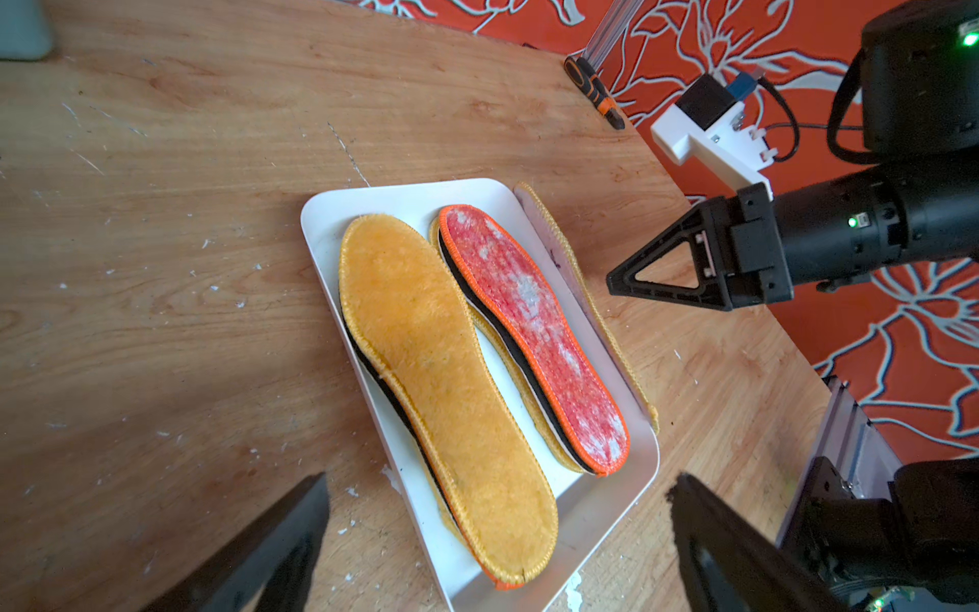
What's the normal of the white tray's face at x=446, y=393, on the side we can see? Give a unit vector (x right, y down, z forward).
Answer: x=0.48, y=-0.48, z=-0.73
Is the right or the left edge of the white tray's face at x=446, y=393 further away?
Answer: right
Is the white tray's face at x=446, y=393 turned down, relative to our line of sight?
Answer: no
